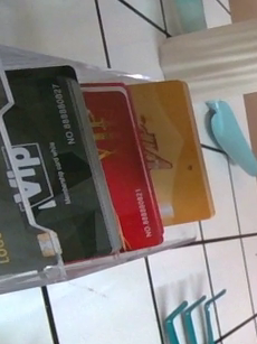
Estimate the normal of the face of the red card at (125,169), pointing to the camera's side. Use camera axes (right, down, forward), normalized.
(0.23, -0.11, -0.97)
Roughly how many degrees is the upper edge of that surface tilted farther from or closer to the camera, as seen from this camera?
farther by 7 degrees
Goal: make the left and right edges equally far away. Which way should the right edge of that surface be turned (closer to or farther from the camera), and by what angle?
turn it closer to the camera by 13 degrees
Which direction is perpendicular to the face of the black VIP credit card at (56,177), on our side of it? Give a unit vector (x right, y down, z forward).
(-0.15, -0.04, -0.99)
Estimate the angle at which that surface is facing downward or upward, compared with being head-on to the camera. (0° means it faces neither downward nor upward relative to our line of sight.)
up by 1 degree
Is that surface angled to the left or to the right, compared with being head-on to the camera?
left
